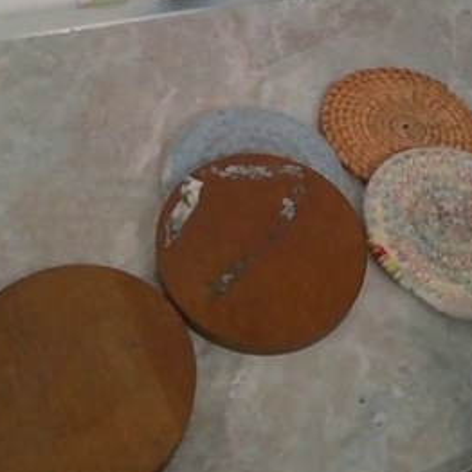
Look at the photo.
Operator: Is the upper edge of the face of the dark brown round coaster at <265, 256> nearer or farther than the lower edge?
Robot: Farther.
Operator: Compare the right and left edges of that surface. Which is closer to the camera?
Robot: The left edge.
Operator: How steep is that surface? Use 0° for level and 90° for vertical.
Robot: 6 degrees.
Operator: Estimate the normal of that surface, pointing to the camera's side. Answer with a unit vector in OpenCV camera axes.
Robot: [0.11, -0.47, -0.88]
